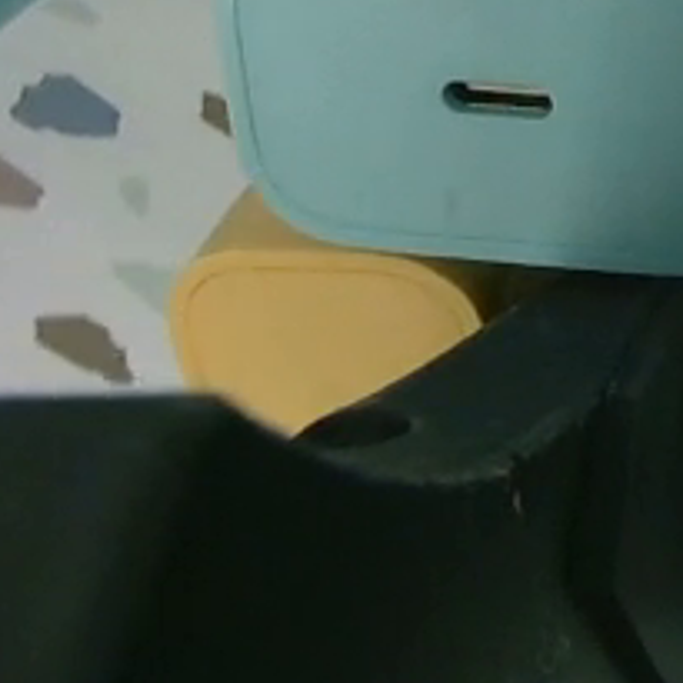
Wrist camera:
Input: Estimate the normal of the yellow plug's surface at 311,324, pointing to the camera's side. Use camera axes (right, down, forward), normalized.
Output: [-0.40, 0.61, -0.68]
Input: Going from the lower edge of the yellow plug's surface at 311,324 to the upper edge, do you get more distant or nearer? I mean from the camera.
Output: nearer
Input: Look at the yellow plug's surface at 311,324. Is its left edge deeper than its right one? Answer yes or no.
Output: yes
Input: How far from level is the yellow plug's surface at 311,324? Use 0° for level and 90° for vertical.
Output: 6°
